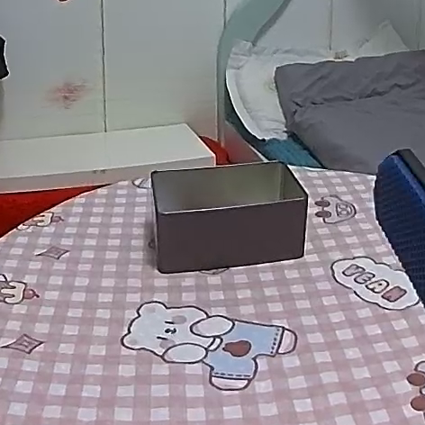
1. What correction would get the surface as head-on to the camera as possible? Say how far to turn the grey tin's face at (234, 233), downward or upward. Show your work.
Normal (right, down, forward): (0.17, 0.46, -0.87)
Result: Turn it up by 30°
